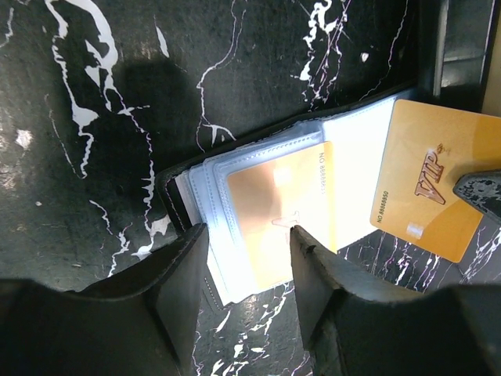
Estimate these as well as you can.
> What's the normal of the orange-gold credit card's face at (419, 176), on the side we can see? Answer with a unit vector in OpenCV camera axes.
(-0.71, 0.33, -0.63)
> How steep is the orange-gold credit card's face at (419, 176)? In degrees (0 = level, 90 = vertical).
71°
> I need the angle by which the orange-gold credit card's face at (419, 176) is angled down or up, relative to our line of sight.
down by 18°
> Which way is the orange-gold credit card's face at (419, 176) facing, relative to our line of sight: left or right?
left
